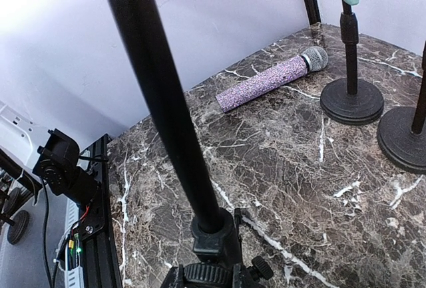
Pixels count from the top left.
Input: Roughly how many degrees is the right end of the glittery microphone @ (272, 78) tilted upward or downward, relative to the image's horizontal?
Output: 25° upward.
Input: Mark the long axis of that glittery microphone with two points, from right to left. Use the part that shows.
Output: (326, 53) and (219, 104)
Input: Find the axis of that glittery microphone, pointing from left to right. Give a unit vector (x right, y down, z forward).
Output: (0.89, -0.45, -0.10)
